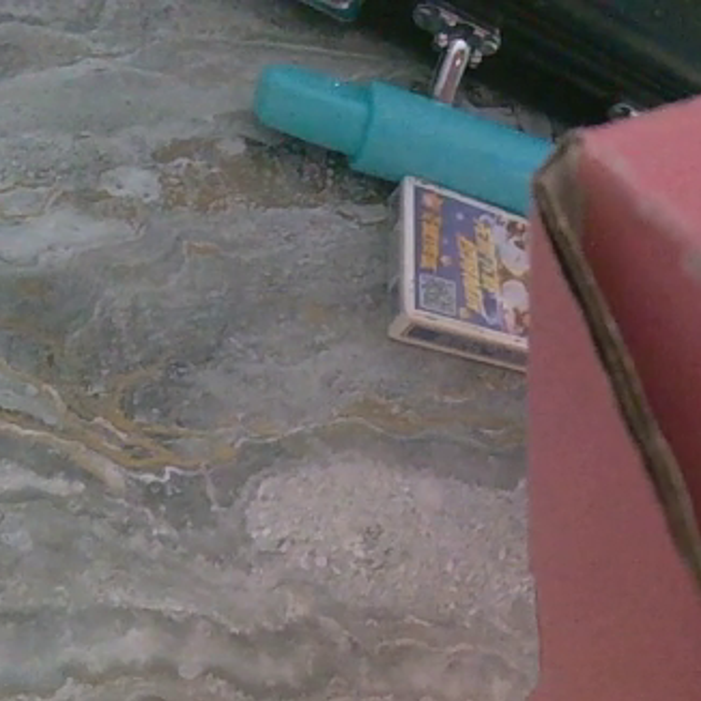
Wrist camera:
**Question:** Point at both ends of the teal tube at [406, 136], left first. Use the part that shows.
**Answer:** [256, 90] and [543, 179]

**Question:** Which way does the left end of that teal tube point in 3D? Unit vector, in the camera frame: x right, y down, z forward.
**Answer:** [-0.96, -0.16, -0.21]

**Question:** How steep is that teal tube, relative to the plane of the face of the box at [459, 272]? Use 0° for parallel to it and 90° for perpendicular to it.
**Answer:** 6°

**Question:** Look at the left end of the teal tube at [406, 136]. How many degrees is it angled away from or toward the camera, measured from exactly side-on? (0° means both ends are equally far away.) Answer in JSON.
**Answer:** {"direction": "toward", "degrees": 13}

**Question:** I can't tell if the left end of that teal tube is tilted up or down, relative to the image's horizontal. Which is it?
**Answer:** up

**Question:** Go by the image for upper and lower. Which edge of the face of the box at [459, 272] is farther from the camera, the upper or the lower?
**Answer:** upper

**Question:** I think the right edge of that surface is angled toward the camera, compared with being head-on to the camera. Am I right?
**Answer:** nope

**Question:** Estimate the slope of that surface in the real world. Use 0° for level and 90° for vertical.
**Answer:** 1°

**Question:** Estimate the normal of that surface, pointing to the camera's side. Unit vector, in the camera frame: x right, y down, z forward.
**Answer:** [0.37, -0.43, -0.83]

